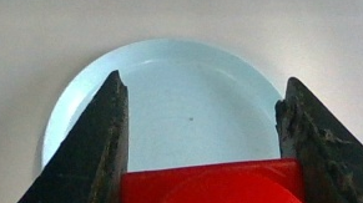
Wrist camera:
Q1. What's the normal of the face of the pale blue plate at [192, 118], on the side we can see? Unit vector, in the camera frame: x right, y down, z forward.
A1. (0.07, -0.52, -0.85)

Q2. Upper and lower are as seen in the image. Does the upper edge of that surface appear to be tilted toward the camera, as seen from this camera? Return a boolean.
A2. False

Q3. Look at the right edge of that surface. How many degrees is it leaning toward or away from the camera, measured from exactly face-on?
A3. Away by 6 deg.

